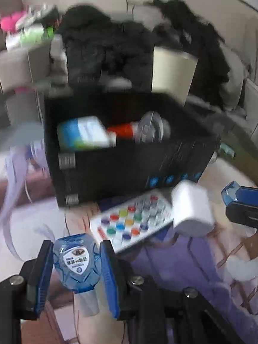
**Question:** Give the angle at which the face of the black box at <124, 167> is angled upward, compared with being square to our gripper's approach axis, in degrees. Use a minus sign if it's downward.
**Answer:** -38

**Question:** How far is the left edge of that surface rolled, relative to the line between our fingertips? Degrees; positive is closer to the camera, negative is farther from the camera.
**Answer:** 10

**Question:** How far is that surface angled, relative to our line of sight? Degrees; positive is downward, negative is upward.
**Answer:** 47

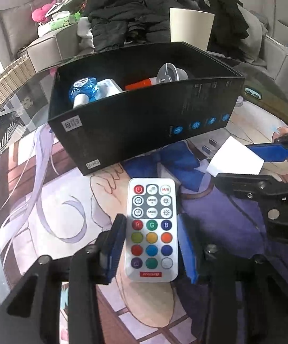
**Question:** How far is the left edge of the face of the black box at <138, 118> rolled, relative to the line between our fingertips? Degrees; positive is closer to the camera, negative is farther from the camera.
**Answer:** 24

